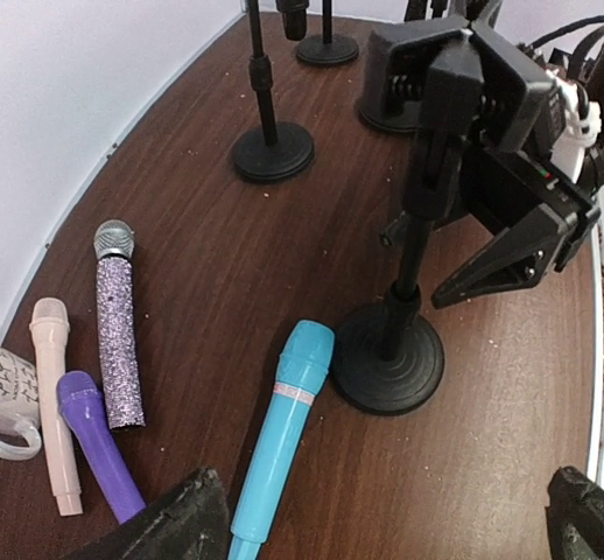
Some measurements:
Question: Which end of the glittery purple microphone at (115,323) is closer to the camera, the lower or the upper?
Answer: Lower.

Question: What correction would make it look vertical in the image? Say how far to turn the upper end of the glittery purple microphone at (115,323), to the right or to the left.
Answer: Turn it right by 4°.

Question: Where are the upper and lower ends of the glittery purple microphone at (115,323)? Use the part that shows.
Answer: (113,219) and (128,427)

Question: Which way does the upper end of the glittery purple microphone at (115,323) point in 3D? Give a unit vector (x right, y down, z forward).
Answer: x=-0.25, y=-0.86, z=0.44

